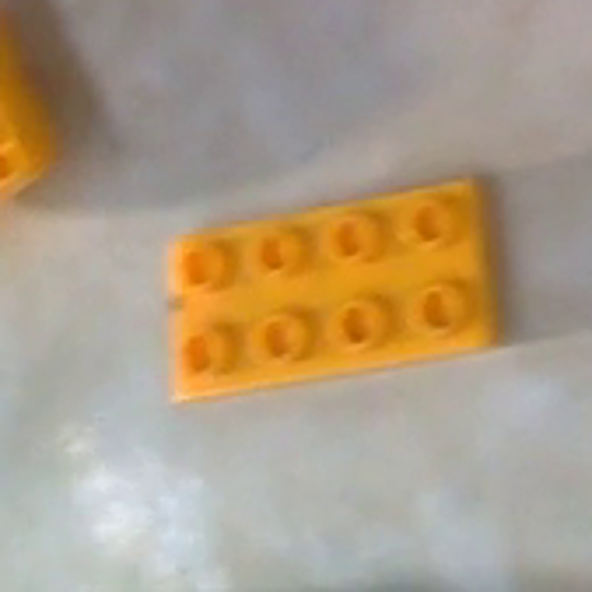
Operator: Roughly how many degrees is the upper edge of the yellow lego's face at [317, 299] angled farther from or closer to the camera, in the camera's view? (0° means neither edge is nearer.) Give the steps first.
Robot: Normal (right, down, forward): [-0.39, -0.09, -0.92]
Result: 5° farther from the camera.
